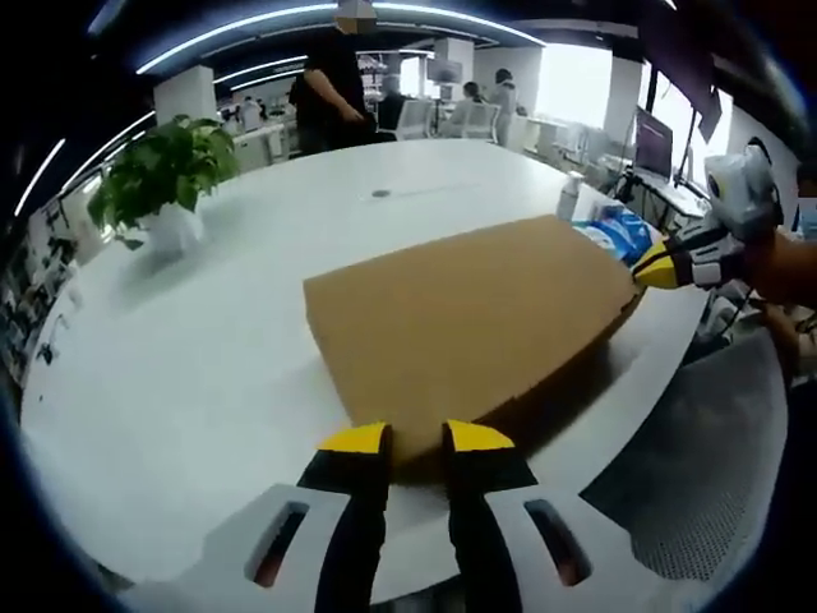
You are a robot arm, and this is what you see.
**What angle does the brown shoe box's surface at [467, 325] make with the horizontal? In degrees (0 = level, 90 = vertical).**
1°

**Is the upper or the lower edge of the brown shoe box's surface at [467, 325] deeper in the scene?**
upper

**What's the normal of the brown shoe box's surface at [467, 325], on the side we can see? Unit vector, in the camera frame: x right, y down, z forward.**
(0.00, -0.71, -0.71)

